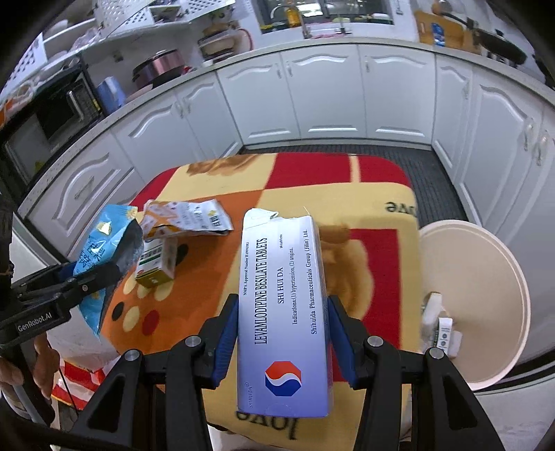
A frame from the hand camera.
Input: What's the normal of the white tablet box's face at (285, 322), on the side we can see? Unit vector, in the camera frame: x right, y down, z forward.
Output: (-0.29, -0.55, -0.78)
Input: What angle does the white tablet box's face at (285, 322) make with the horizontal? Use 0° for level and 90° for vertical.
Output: 9°
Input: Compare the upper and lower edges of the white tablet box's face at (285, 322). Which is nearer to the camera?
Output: lower
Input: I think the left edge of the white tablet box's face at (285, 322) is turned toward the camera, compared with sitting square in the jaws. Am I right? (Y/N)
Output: N
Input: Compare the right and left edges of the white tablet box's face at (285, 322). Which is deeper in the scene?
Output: left
